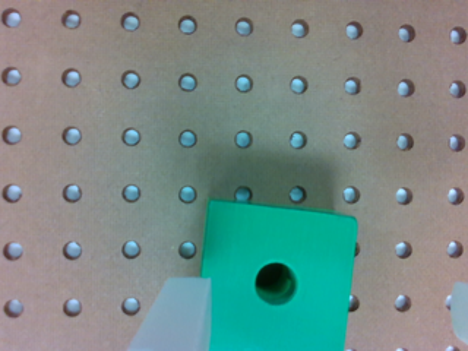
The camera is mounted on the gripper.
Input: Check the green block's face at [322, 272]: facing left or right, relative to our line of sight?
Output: right
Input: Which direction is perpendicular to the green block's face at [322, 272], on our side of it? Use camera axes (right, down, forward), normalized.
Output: (0.08, 0.02, -1.00)
